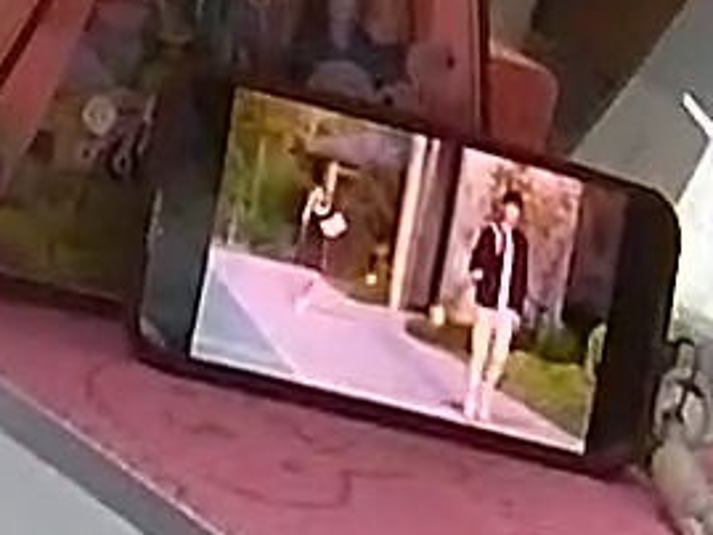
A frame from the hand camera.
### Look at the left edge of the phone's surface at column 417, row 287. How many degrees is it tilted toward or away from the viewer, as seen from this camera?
22° toward

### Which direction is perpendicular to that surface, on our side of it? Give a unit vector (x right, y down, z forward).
(0.35, -0.01, -0.94)

